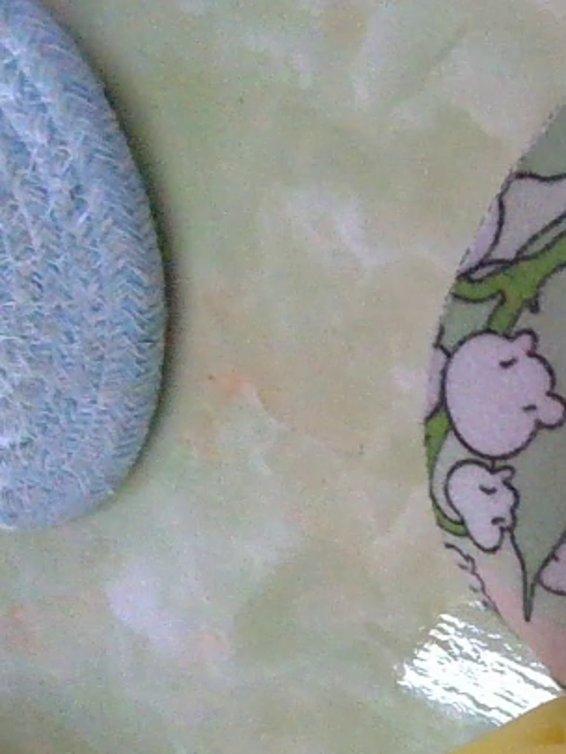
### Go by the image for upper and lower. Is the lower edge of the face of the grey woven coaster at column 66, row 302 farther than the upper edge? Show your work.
Normal (right, down, forward): [-0.70, 0.16, -0.69]
Result: Yes

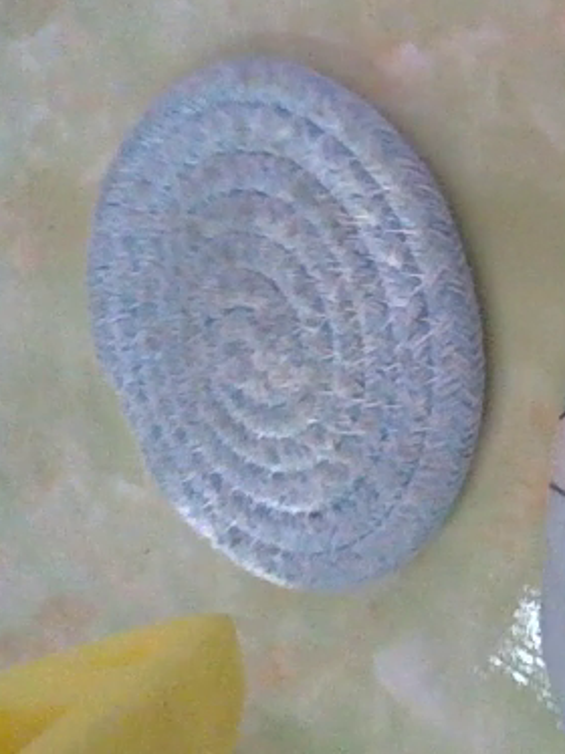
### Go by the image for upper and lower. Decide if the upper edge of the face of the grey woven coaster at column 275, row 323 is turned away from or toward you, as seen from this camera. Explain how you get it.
Normal (right, down, forward): [-0.75, 0.19, -0.64]
Result: Toward

